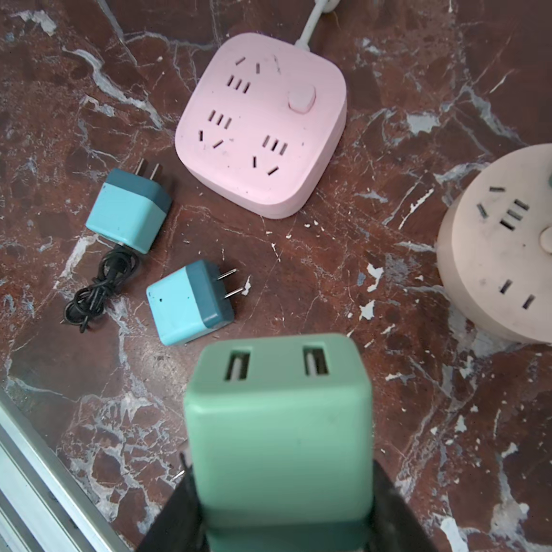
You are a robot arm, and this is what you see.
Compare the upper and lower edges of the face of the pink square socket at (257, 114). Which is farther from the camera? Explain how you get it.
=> Normal (right, down, forward): (-0.20, -0.16, -0.97)
Result: The upper edge.
